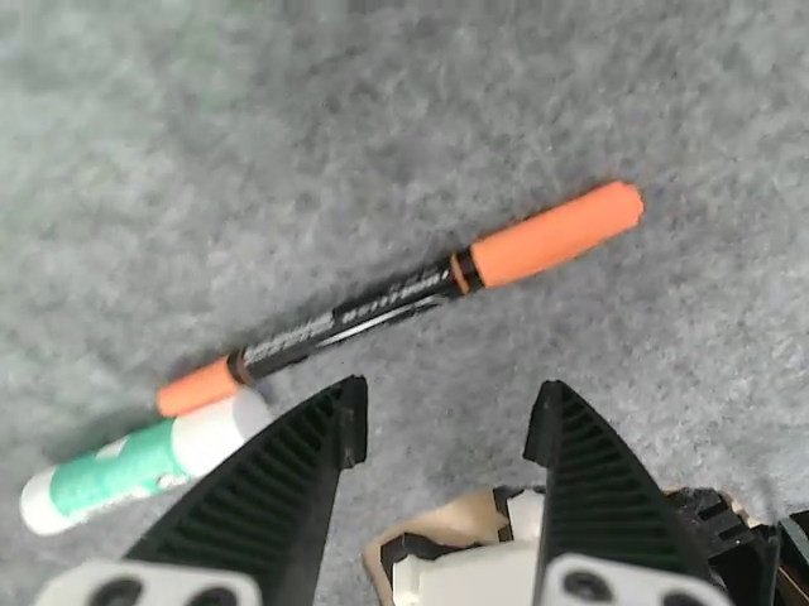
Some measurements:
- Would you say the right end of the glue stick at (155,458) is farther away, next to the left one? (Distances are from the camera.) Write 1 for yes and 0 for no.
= 0
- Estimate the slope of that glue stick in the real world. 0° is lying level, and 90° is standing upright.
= 1 degree
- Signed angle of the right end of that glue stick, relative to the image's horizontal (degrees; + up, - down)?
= 25
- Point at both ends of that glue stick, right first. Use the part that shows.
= (267,406) and (23,520)
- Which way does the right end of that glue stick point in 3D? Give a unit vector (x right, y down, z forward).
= [0.88, -0.43, -0.21]
